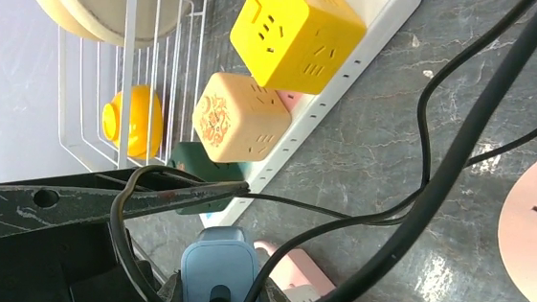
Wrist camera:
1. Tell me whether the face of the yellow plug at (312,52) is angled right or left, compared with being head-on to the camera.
right
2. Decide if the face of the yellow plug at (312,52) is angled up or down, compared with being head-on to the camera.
down
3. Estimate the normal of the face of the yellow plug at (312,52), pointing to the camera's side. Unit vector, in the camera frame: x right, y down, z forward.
[0.46, 0.72, -0.51]
